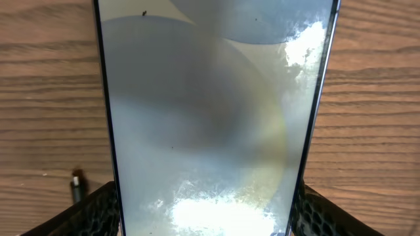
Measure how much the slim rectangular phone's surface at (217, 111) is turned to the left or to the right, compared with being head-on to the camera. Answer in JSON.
{"direction": "right", "degrees": 3}

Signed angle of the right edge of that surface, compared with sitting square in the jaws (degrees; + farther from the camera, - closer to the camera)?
1

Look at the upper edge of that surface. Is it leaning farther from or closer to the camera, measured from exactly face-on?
Closer

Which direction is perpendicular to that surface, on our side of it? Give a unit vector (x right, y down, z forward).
x=0.01, y=0.30, z=-0.95

